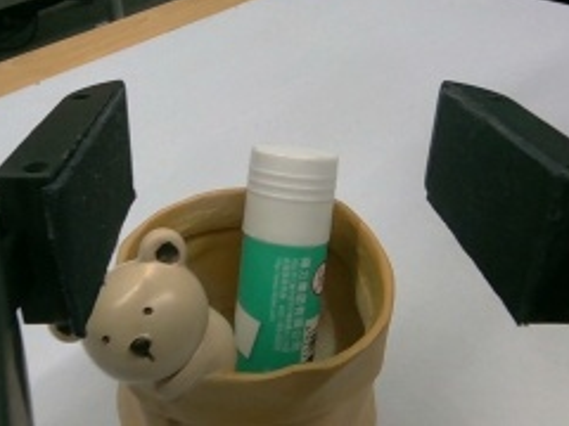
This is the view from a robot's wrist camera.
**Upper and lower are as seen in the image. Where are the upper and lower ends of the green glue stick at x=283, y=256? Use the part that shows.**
x=291, y=146 and x=274, y=376

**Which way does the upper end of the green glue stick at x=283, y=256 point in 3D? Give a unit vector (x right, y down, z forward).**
[0.08, -0.97, -0.21]

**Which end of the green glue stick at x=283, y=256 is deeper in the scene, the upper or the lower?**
The lower end

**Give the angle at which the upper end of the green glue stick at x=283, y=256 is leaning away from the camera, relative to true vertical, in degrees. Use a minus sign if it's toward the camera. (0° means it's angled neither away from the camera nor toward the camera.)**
33

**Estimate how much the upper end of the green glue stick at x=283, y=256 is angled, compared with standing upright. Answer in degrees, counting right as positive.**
5

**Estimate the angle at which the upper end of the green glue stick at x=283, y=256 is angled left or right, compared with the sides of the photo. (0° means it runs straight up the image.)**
4 degrees right

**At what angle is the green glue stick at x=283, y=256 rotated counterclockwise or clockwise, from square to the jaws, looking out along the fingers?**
4 degrees clockwise

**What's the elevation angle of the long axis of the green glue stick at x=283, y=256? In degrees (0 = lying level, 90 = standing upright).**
57 degrees

